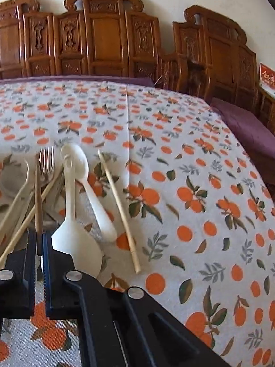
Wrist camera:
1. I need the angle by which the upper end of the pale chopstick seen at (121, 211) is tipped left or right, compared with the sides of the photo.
18° left
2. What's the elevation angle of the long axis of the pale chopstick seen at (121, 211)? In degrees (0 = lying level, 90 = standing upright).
0°
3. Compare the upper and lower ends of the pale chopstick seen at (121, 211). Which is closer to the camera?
The lower end
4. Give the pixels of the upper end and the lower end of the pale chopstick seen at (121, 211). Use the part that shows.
(98, 150) and (139, 273)
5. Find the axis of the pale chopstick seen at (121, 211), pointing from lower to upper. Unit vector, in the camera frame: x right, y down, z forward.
[-0.34, -0.68, 0.65]
